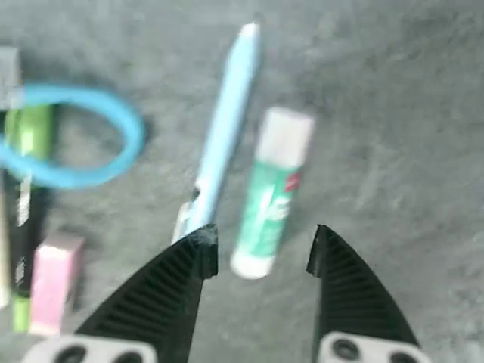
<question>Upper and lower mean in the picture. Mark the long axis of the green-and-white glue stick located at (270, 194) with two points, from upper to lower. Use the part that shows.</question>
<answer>(291, 110) and (248, 279)</answer>
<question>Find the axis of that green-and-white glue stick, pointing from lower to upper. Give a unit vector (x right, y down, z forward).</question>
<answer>x=0.21, y=-0.93, z=-0.31</answer>
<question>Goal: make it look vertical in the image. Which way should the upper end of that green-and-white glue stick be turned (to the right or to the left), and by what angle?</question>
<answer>Turn it 14 deg left.</answer>
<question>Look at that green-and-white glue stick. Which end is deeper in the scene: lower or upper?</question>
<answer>Lower.</answer>
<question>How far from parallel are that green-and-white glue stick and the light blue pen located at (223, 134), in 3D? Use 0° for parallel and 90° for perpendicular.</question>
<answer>4 deg.</answer>
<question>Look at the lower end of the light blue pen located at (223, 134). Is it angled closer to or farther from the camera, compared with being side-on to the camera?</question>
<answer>Farther.</answer>
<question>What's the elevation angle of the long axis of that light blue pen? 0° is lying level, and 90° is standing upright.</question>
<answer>3 deg.</answer>
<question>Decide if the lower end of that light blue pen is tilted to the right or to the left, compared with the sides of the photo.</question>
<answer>Left.</answer>
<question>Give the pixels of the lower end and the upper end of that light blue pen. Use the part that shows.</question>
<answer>(195, 237) and (253, 22)</answer>
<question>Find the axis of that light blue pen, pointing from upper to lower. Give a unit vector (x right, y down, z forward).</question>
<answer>x=-0.28, y=0.91, z=0.31</answer>
